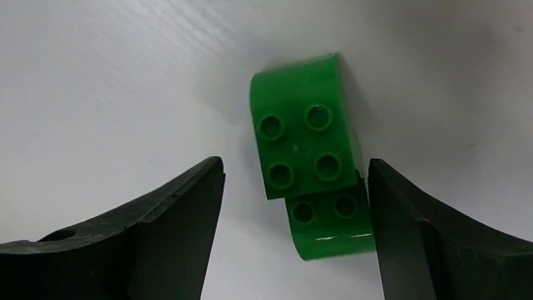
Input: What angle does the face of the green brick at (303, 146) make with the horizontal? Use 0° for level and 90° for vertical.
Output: 22°
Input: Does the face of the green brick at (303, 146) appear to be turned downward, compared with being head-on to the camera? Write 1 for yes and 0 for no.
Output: 1
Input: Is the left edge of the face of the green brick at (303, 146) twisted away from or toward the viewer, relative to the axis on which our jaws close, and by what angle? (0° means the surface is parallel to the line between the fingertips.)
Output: 4° away
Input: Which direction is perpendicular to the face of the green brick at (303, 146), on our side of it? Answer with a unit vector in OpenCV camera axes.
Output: [-0.19, 0.21, -0.96]
